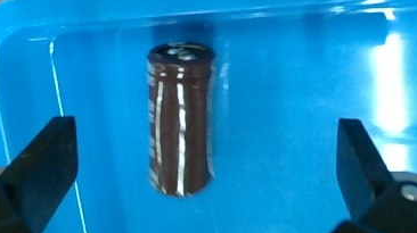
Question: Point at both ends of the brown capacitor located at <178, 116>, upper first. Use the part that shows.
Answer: <177, 44> and <179, 196>

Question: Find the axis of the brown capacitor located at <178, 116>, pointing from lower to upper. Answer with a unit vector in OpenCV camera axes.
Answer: [-0.01, -0.90, -0.43]

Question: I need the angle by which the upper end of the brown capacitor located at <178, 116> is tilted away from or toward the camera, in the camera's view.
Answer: 26 degrees toward the camera

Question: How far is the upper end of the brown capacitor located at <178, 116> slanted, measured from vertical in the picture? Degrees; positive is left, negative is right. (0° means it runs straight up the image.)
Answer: 1

